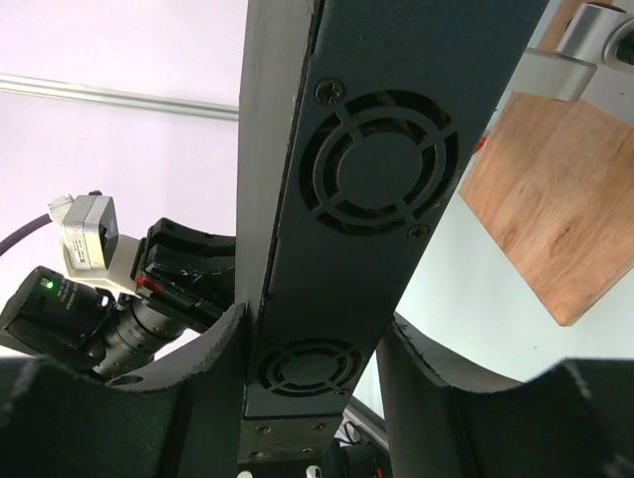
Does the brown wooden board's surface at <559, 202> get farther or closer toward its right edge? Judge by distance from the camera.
Closer

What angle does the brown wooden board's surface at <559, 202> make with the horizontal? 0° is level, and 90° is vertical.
2°

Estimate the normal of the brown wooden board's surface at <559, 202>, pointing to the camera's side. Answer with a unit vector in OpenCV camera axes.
(-0.95, -0.04, -0.29)

